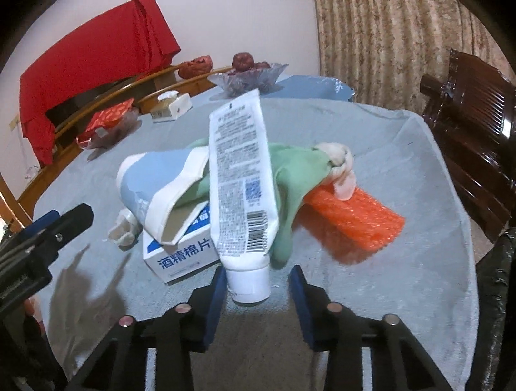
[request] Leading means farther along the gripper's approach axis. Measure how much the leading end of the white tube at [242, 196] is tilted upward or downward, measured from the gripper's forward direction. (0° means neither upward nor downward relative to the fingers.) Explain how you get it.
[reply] Ends: upper [236, 89]; lower [252, 303]
Axis, lower to upper (right, down, forward): x=-0.08, y=-0.99, z=0.15
Fingers: x=0.00, y=-0.14, z=0.99
Result: 74° up
